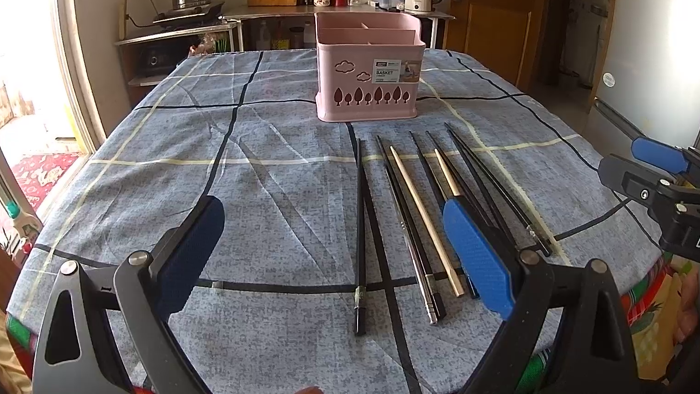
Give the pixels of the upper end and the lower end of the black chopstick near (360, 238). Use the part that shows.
(360, 139) and (359, 335)
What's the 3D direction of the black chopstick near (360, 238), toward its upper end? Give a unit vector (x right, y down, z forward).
[0.02, -0.70, 0.71]
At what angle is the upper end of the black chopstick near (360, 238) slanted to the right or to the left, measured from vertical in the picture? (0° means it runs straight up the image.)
0 degrees
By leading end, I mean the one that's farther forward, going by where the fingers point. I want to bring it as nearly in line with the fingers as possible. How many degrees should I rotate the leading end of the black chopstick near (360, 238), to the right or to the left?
turn it to the left by 4 degrees
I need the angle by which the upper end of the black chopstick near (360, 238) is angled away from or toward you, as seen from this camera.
away from me by 42 degrees
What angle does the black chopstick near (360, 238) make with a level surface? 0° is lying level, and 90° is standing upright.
0 degrees
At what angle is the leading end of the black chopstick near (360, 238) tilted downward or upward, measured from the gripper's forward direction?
upward by 14 degrees
